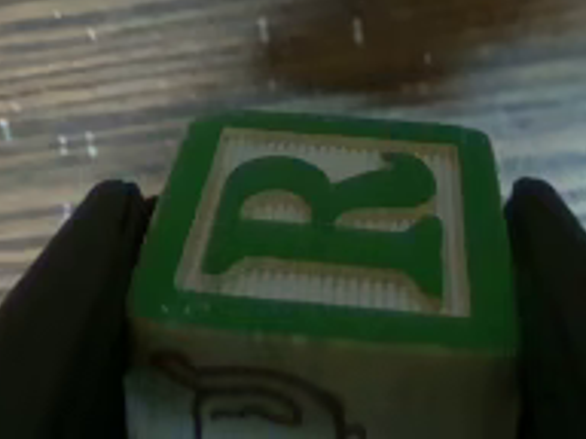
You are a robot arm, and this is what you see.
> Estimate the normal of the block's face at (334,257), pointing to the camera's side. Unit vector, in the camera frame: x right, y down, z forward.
(0.03, -0.70, -0.72)
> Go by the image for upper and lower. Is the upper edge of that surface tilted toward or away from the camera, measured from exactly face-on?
Away
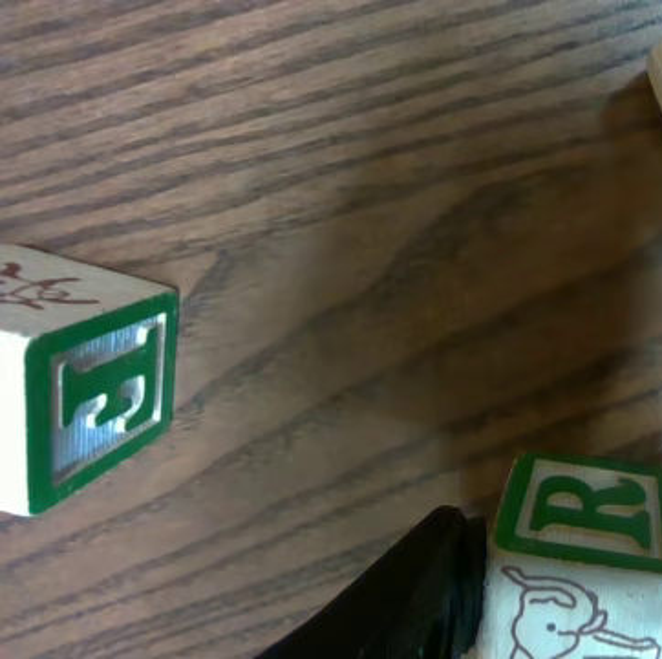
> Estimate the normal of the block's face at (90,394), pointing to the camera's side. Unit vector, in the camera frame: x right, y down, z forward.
(0.90, 0.27, -0.34)
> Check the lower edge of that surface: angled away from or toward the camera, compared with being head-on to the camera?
Away
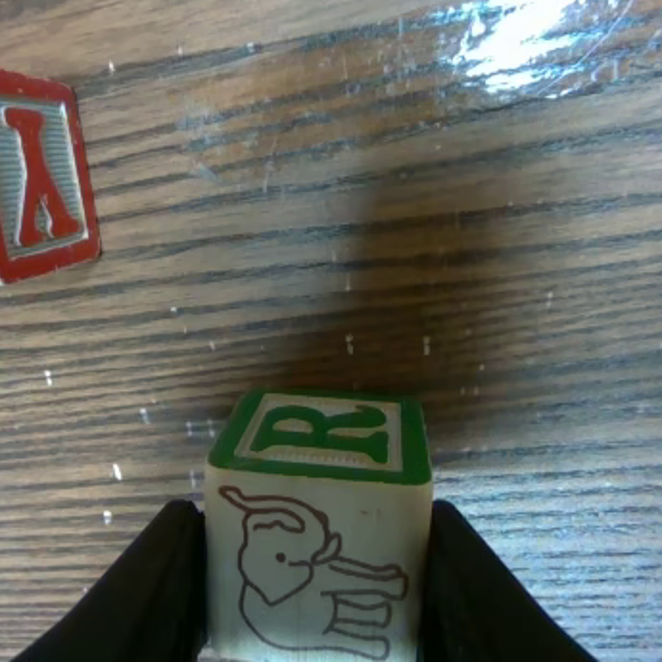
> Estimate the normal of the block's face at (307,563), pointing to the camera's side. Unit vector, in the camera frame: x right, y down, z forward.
(-0.06, 0.12, -0.99)
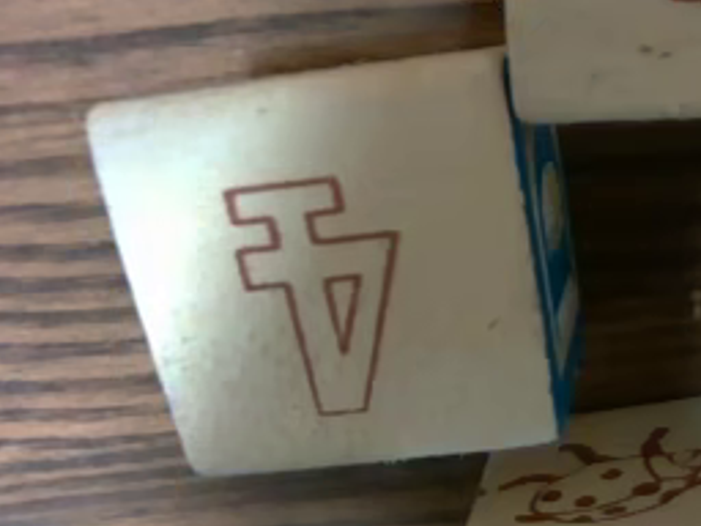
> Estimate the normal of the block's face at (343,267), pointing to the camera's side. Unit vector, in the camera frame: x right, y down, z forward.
(-0.31, 0.24, -0.92)
